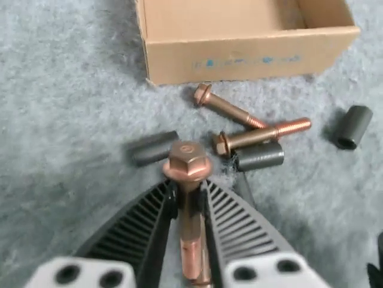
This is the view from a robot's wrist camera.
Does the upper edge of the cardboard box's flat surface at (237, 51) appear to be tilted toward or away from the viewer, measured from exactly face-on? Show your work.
Normal (right, down, forward): (0.14, 0.93, -0.34)
Result: Toward
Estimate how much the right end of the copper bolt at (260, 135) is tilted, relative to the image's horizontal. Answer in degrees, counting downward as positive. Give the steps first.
Ends: right (310, 121); left (215, 148)
Result: -15
